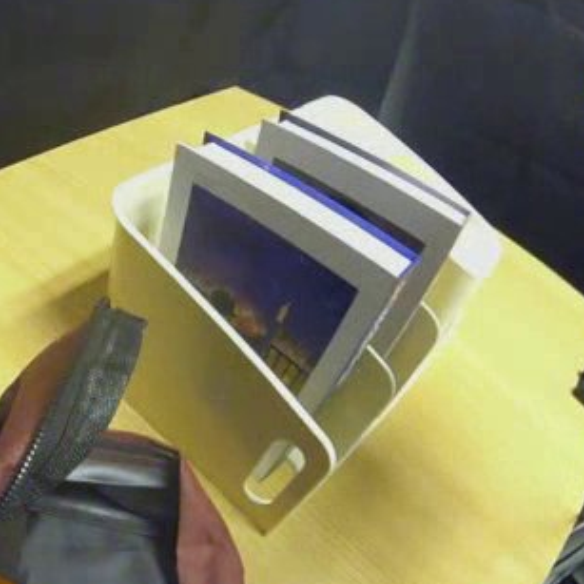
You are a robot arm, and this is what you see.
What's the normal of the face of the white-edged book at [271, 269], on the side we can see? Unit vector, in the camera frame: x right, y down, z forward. (-0.57, 0.39, -0.72)
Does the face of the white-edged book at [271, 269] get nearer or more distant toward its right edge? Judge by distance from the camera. nearer
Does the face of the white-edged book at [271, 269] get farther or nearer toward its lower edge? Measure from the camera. farther
